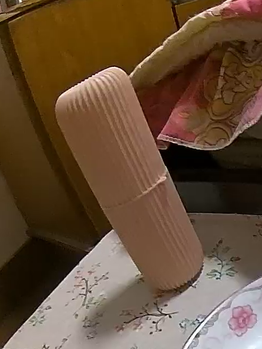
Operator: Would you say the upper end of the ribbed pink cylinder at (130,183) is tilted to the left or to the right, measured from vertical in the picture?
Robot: left
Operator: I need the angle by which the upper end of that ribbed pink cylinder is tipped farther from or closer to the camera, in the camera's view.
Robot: 20° closer
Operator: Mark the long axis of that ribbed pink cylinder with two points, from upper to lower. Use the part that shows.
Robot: (82,81) and (185,283)
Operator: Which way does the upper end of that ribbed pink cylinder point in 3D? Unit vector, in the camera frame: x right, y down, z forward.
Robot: [-0.46, -0.84, -0.30]
